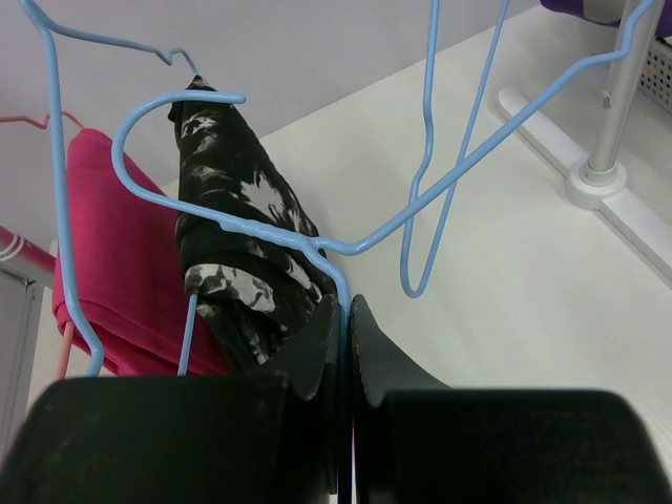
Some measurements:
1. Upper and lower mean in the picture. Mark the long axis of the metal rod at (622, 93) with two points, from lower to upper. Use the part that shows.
(597, 172) and (654, 0)
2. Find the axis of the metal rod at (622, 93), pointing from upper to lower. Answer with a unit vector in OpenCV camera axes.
[0.32, 0.48, 0.82]
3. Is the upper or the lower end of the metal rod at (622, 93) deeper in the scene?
Lower.
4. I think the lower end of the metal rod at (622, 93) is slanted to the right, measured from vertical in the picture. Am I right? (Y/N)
N
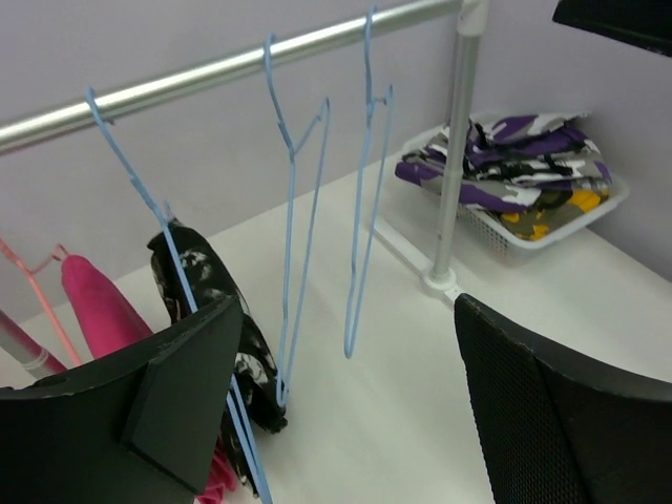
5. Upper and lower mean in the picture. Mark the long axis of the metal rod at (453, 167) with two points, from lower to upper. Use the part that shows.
(438, 283) and (470, 36)
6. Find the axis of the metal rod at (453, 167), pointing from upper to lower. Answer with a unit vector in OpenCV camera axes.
[0.12, 0.64, 0.76]
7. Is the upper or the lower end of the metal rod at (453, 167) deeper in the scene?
Lower.
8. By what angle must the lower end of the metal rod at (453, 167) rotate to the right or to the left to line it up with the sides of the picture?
Turn it right by 7 deg.
